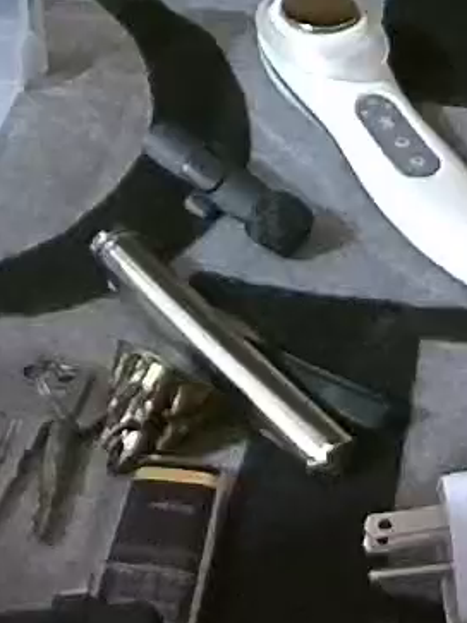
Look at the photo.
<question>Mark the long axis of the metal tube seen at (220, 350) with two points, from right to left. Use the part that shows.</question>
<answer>(345, 462) and (98, 232)</answer>
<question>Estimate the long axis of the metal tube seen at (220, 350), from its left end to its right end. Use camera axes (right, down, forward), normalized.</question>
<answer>[0.62, 0.58, -0.53]</answer>
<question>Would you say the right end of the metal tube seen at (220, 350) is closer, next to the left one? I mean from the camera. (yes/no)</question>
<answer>yes</answer>
